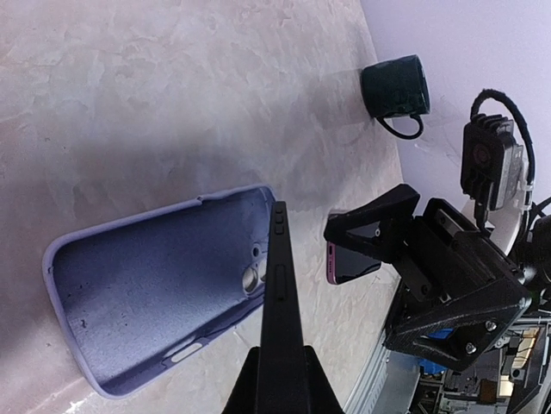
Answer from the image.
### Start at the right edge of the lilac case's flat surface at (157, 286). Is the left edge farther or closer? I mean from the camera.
Closer.

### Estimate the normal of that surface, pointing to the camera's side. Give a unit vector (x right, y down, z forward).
[0.80, 0.00, -0.60]

